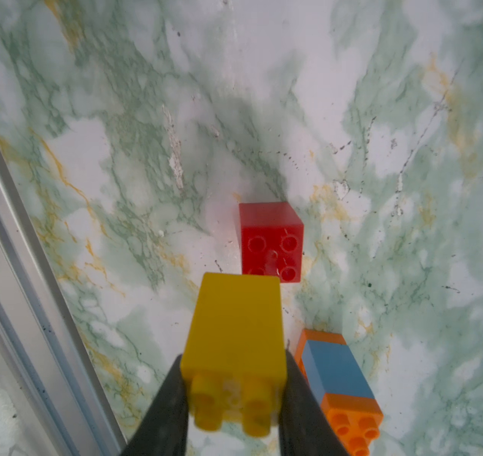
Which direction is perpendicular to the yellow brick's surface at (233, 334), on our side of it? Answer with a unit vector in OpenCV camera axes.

x=0.10, y=-0.82, z=-0.56

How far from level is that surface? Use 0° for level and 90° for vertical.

76 deg

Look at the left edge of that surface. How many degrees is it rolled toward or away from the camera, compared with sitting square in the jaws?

Toward by 3 deg

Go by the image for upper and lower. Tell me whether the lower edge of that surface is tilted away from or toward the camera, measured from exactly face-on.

Toward

